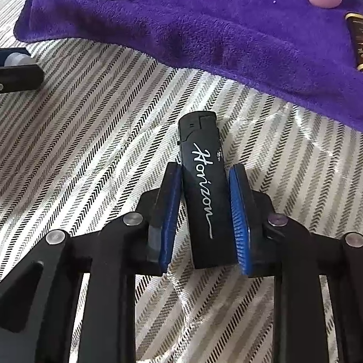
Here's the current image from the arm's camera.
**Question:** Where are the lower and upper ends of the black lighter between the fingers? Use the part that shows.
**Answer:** x=217, y=266 and x=196, y=111

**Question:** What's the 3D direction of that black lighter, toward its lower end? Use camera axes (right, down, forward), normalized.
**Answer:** [0.08, 0.95, -0.30]

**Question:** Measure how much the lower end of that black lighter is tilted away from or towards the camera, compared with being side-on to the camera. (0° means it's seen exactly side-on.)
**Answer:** towards the camera by 16°

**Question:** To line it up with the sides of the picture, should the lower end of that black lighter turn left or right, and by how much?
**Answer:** turn it left by 7°

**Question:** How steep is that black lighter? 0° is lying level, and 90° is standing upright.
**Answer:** 2°

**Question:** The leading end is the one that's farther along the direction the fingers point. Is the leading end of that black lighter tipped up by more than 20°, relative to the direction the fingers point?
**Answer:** yes

